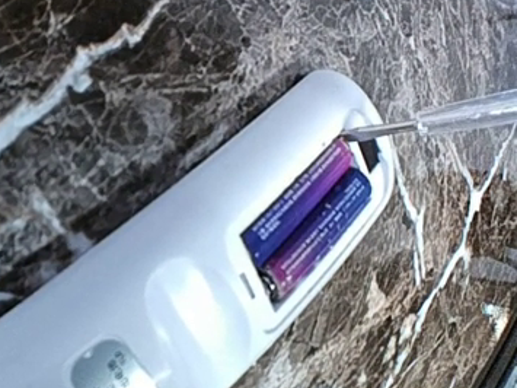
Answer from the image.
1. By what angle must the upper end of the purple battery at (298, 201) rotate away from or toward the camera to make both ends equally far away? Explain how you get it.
Ends: upper (347, 145); lower (247, 255)
Axis, lower to upper (right, down, forward): x=0.60, y=-0.58, z=0.55
Result: Turn it toward the camera by 37°
